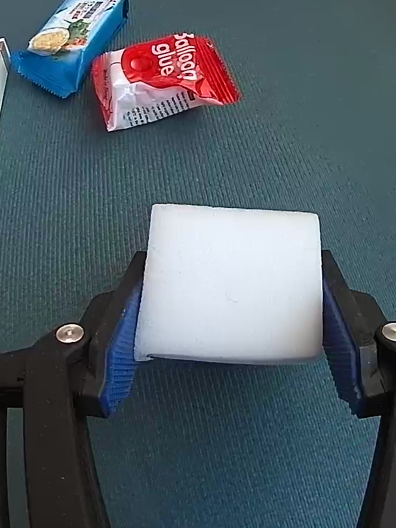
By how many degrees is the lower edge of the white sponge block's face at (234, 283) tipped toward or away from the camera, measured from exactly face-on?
16 degrees toward
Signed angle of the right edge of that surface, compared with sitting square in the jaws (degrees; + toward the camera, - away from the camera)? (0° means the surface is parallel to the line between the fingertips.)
-2
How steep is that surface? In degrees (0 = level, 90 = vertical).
4 degrees
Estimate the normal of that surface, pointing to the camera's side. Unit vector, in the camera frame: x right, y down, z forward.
x=-0.04, y=-0.33, z=-0.94
